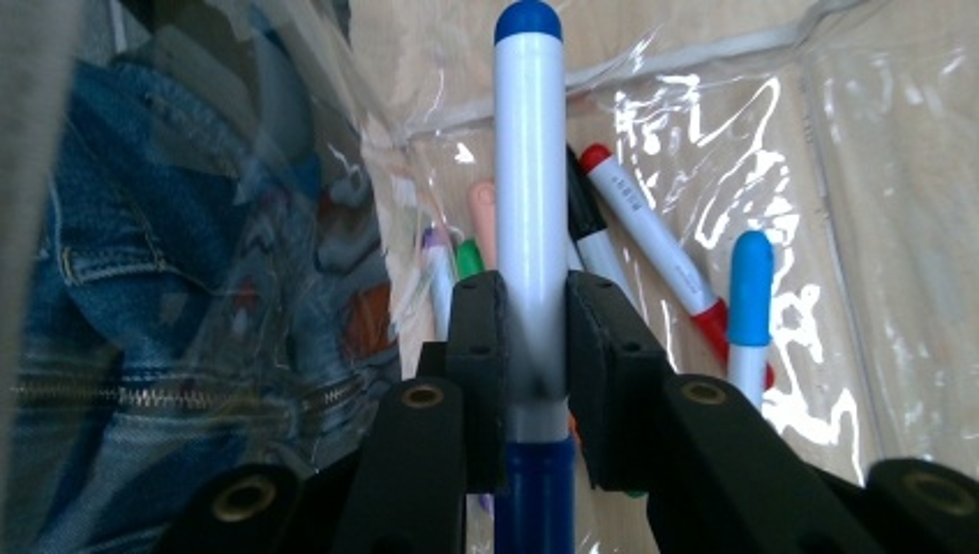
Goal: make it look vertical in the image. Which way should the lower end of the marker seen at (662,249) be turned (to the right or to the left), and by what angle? turn it 36° to the left
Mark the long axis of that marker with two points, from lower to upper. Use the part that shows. (740,358) and (588,147)
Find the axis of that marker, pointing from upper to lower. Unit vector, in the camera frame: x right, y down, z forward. (0.58, 0.82, -0.04)
